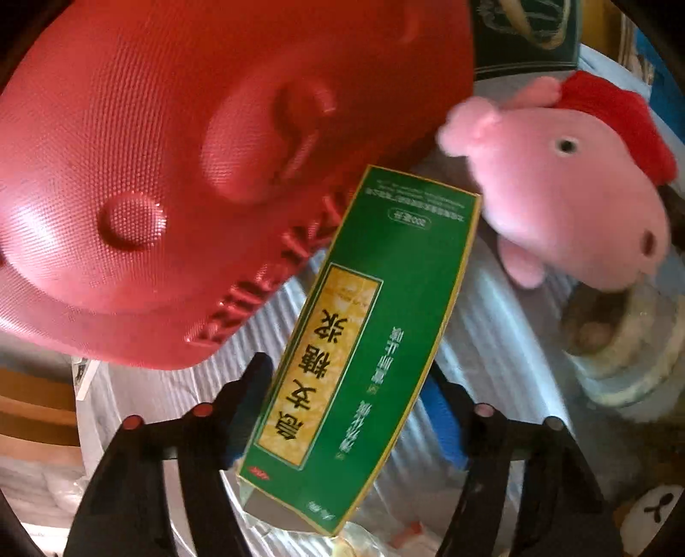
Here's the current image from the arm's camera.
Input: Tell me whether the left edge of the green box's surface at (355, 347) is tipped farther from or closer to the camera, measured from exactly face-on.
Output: Farther from the camera
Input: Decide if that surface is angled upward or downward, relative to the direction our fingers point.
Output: Upward
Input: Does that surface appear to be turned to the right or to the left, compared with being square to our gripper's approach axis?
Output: To the left
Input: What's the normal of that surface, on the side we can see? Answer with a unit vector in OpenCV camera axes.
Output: [-0.21, -0.25, -0.95]
